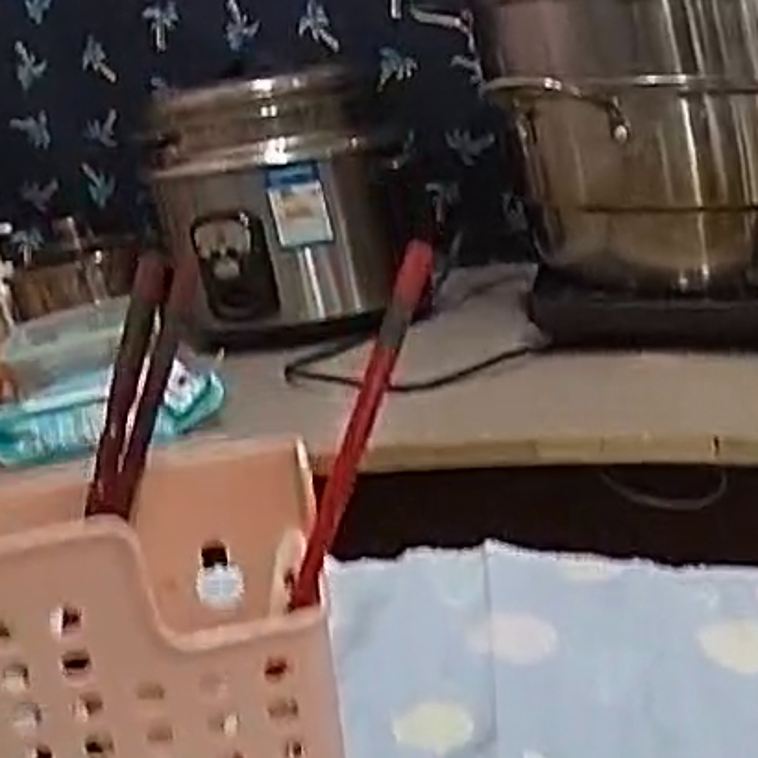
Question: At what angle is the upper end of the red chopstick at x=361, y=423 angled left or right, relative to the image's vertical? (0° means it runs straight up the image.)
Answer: 19 degrees right

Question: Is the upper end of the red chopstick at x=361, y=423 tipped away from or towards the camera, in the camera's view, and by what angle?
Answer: 6 degrees away from the camera

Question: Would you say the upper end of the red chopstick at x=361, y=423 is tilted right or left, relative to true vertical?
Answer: right

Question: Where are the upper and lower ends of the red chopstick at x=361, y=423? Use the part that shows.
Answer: x=424, y=239 and x=296, y=609

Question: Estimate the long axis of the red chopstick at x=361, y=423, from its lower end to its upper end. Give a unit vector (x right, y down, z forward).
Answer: [0.33, -0.93, 0.15]

